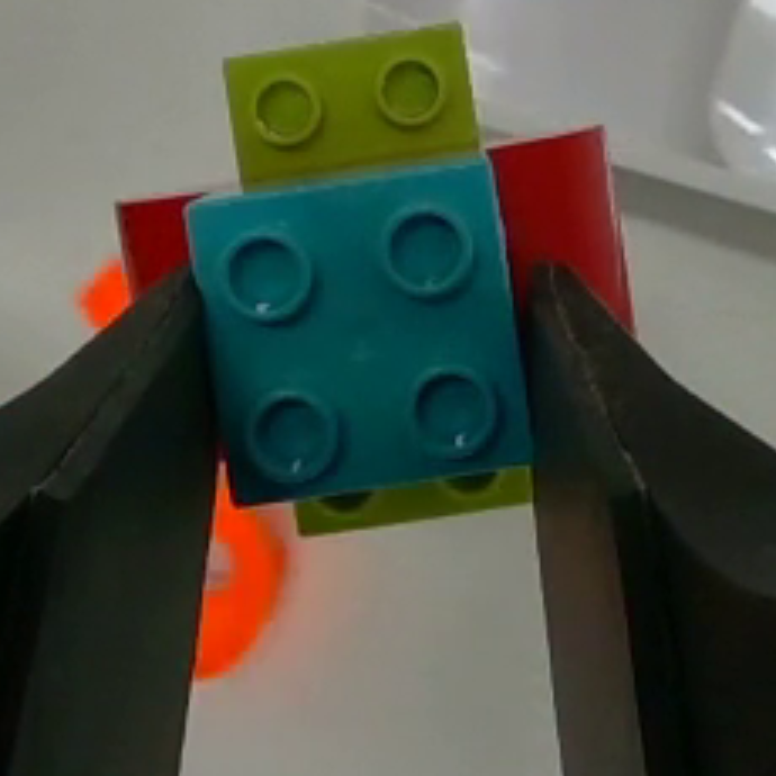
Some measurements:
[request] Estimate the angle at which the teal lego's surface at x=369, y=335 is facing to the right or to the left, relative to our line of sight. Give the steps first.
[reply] Normal (right, down, forward): [-0.01, 0.19, -0.98]
Result: to the left by 1°
